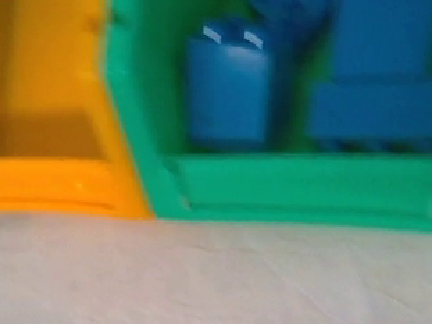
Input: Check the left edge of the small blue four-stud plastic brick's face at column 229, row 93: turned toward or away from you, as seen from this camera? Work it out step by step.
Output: Normal (right, down, forward): (-0.41, 0.16, -0.90)
Result: Away from me
